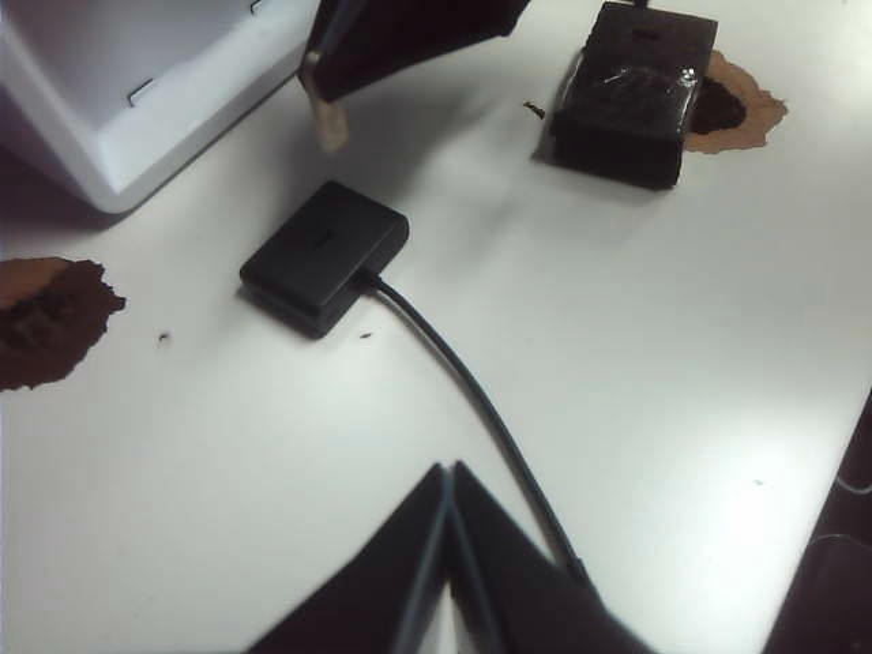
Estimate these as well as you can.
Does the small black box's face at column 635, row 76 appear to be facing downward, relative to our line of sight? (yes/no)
no
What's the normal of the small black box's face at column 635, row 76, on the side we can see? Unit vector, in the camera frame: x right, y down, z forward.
x=-0.03, y=-0.49, z=-0.87
